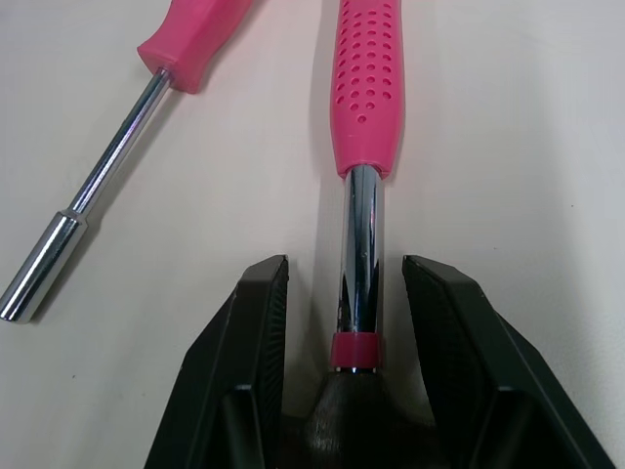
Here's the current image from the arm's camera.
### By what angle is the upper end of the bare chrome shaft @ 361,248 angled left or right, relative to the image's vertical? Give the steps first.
Ends: upper 363,165; lower 360,332
Result: right by 1°

